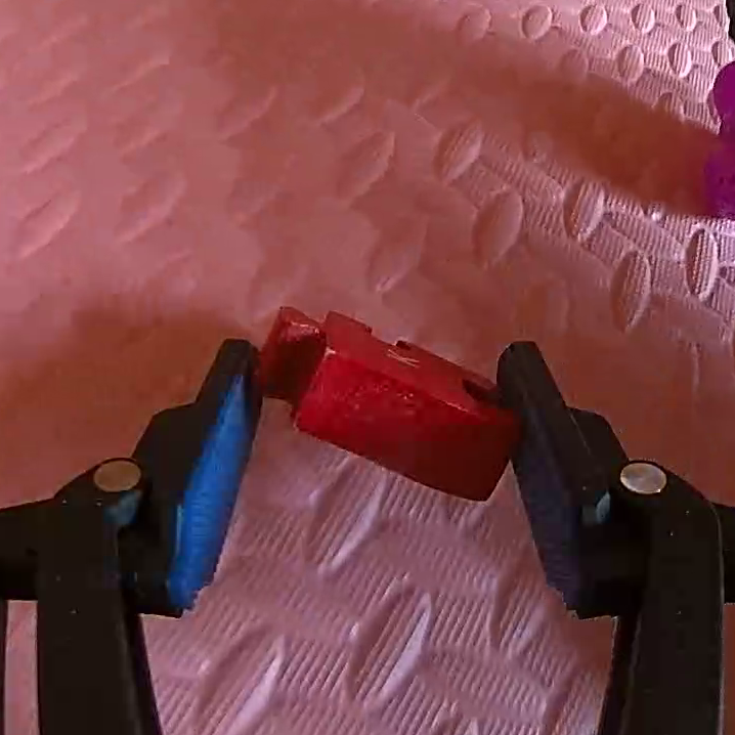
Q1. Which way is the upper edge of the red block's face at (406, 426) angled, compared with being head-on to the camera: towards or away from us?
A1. towards

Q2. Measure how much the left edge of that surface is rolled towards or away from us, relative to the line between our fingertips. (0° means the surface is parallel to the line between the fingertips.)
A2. away by 8°

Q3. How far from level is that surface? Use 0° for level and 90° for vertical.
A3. 50°

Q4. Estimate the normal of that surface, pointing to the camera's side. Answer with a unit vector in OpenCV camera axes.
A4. (-0.14, 0.41, -0.90)

